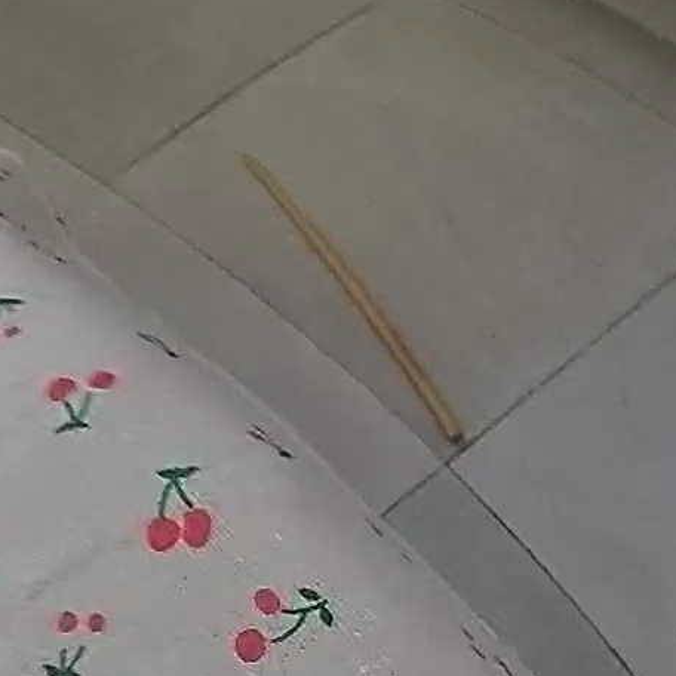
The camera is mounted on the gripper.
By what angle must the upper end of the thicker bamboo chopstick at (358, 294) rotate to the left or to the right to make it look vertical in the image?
turn it right by 37 deg
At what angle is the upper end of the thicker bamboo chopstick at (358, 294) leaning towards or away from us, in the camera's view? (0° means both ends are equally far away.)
away by 37 deg
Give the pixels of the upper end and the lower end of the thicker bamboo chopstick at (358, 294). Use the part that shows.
(244, 153) and (461, 444)
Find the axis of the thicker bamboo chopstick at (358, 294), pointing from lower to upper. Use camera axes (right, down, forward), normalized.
[-0.45, -0.70, 0.56]
